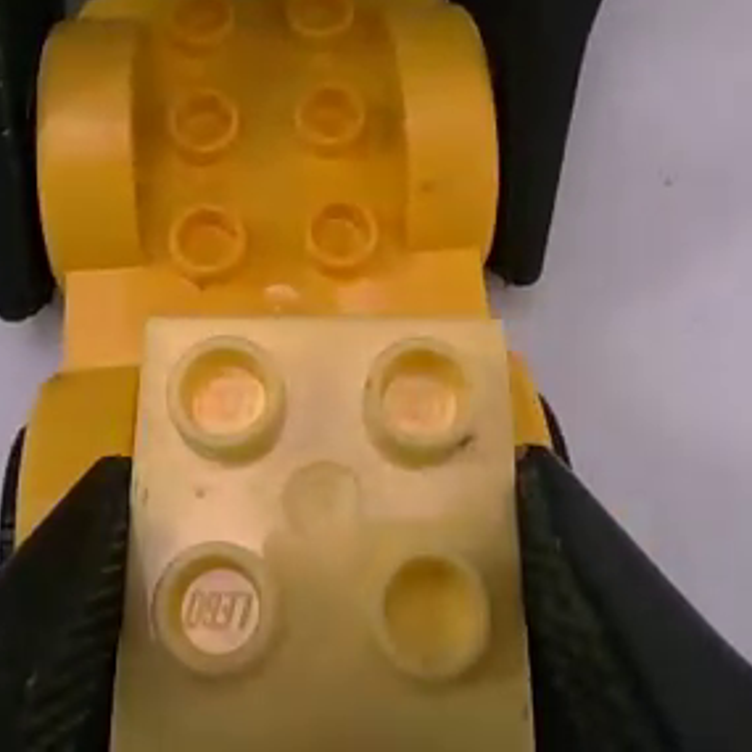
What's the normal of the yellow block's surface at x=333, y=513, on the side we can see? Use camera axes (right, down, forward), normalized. x=0.04, y=-0.19, z=-0.98
